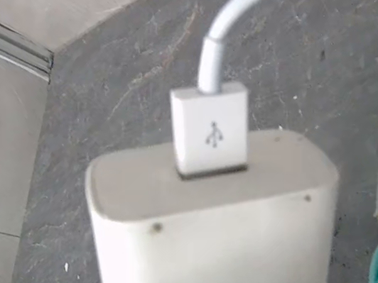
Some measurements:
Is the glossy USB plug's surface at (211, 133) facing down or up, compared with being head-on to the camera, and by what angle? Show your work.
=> Normal (right, down, forward): [0.19, 0.16, -0.97]
Result: down by 9 degrees
